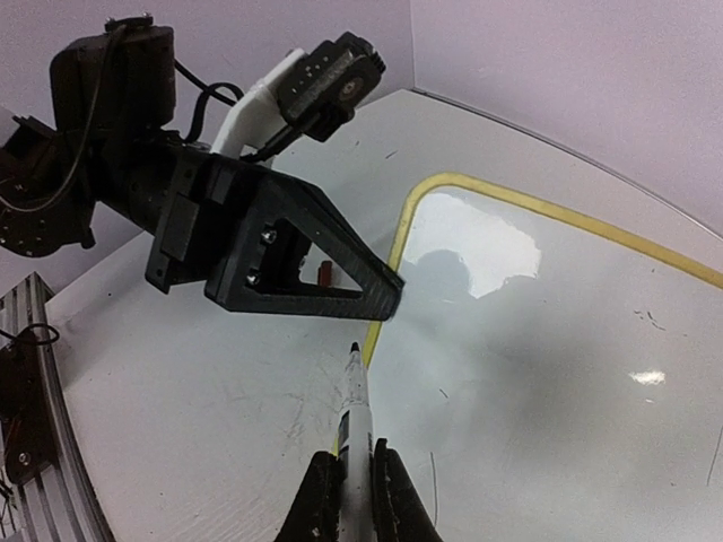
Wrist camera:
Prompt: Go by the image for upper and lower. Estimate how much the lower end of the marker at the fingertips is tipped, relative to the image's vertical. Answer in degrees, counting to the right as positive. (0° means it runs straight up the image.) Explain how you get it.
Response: Ends: lower (356, 541); upper (357, 342)
Result: 0

